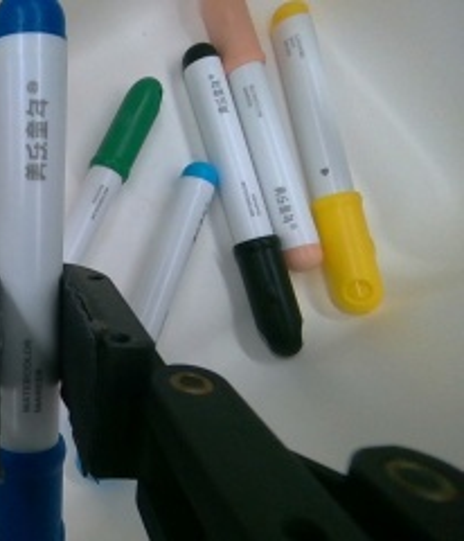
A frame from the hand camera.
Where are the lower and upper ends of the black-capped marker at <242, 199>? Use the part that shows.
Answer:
<287, 355> and <196, 45>
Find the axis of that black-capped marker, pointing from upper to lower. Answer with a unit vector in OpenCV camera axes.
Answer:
(0.24, 0.96, -0.14)
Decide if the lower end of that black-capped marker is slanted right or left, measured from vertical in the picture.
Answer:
Right
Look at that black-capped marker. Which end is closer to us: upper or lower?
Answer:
Lower
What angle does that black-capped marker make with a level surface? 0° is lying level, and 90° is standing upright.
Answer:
5°
